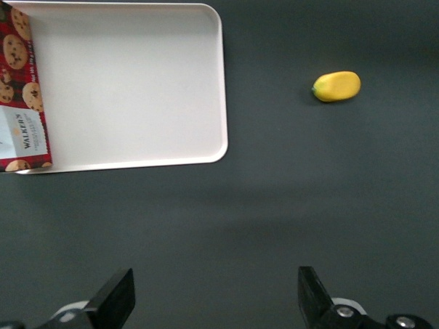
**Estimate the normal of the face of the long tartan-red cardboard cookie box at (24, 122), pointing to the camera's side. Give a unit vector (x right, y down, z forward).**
x=1.00, y=-0.10, z=-0.02

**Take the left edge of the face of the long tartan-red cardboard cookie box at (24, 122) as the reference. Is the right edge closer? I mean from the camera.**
no

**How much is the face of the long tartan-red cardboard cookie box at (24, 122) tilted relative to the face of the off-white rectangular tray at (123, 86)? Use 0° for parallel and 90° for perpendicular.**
85 degrees

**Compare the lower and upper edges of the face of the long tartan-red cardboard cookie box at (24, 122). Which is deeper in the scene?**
the upper edge

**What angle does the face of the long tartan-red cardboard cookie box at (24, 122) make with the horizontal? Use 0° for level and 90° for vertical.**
85 degrees

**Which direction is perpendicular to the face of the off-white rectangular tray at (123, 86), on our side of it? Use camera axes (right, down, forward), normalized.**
x=0.08, y=0.10, z=-0.99

